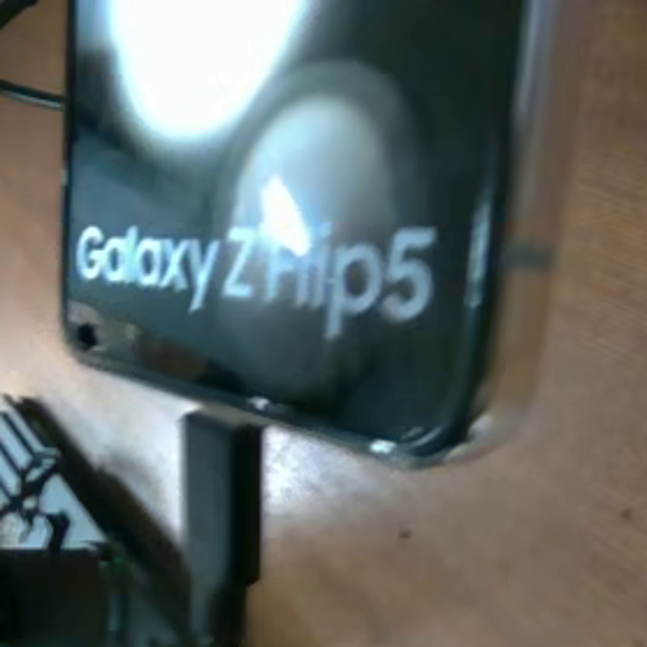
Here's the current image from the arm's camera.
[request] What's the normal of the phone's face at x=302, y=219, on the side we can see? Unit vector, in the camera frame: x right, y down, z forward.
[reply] (-0.68, -0.04, -0.74)
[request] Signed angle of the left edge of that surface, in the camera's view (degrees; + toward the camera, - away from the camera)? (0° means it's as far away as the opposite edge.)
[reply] -45
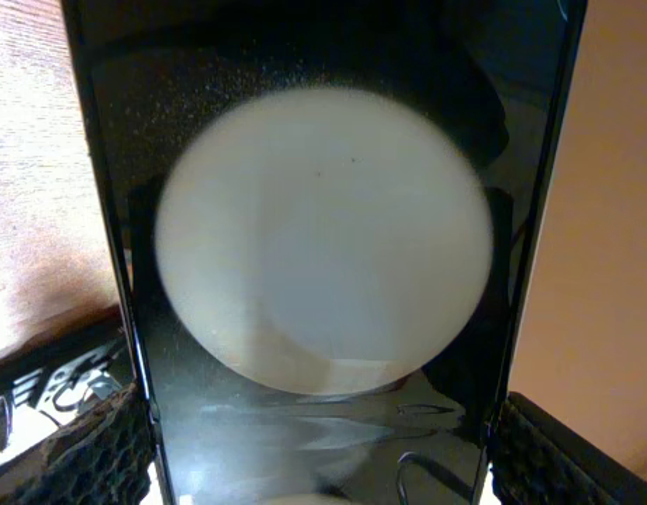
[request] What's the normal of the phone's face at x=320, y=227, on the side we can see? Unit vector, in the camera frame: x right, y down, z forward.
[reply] (-0.01, 0.39, -0.92)
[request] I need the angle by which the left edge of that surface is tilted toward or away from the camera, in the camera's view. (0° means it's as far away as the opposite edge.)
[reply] away by 1°
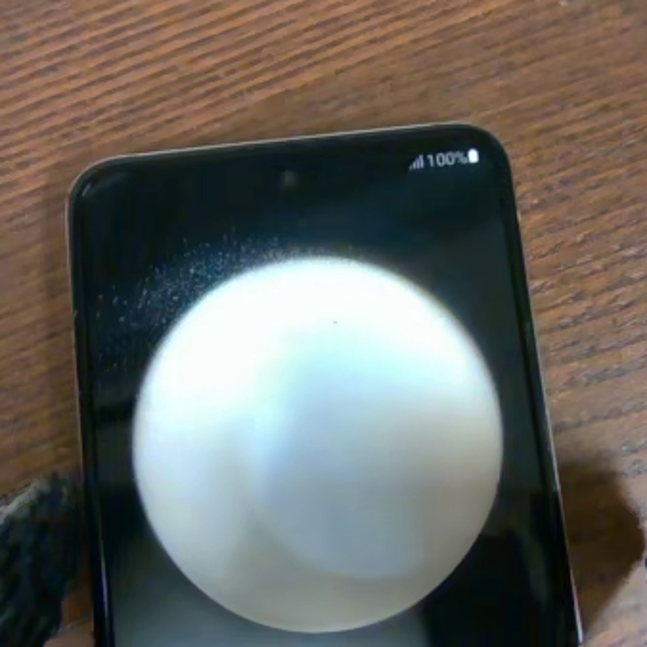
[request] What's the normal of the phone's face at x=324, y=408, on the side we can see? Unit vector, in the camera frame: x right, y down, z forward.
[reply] (-0.04, -0.10, -0.99)
